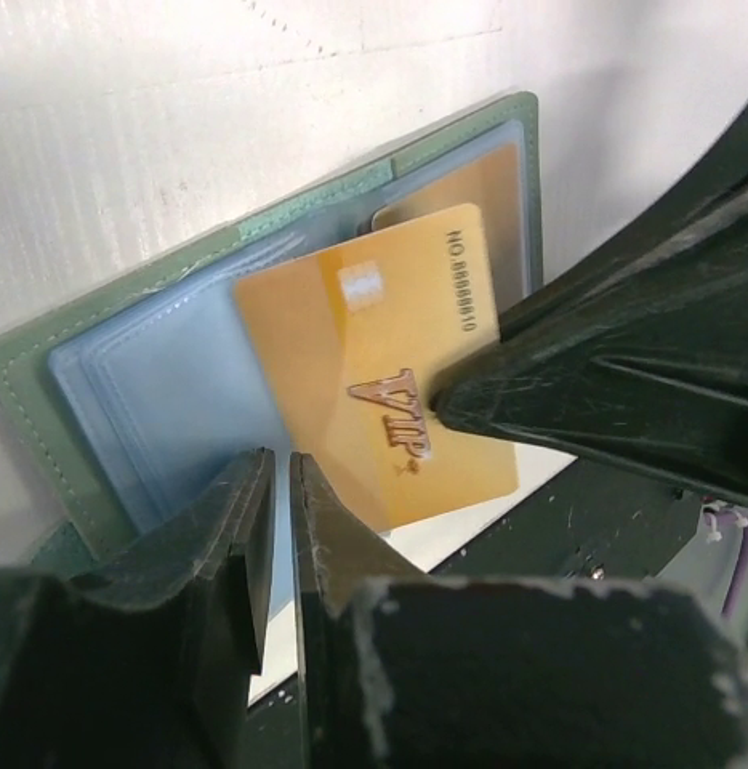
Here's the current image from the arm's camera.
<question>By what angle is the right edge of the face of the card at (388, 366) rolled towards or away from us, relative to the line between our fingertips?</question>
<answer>7 degrees away from us</answer>
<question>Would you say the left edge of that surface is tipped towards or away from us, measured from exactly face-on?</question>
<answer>towards us</answer>
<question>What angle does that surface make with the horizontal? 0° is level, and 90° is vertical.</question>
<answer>30 degrees</answer>
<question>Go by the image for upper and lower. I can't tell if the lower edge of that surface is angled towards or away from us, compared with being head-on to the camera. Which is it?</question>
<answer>away from us</answer>
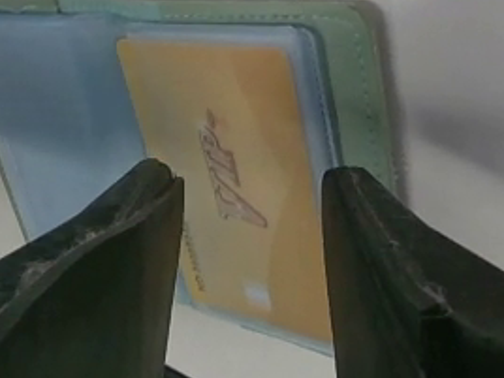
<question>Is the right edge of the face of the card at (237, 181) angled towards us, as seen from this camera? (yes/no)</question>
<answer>yes</answer>
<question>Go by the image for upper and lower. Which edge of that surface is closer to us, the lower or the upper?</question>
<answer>the upper edge</answer>
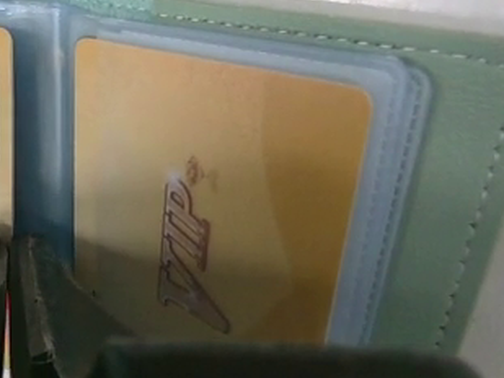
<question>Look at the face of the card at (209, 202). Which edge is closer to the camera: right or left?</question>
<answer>the right edge</answer>
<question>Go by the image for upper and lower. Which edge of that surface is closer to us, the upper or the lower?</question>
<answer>the upper edge</answer>
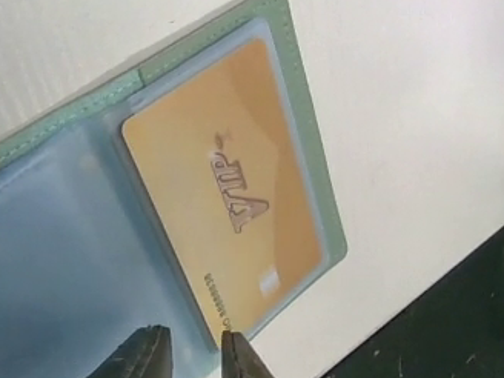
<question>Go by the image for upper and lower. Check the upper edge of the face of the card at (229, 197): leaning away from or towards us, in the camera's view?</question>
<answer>towards us</answer>
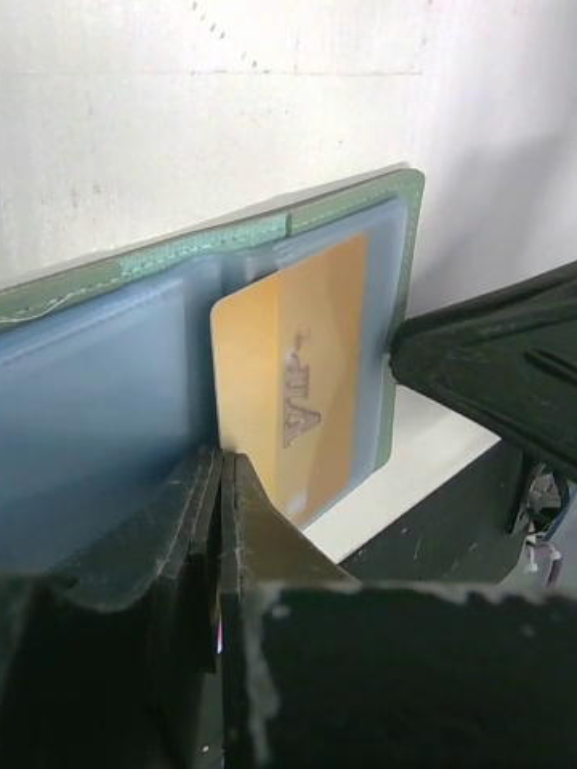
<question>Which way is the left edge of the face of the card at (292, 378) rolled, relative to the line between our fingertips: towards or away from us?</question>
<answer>towards us</answer>
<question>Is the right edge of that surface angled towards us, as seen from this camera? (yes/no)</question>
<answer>no</answer>
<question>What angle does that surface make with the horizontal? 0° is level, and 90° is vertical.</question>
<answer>3 degrees</answer>
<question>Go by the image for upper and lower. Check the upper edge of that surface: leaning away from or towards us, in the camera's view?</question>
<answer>towards us</answer>
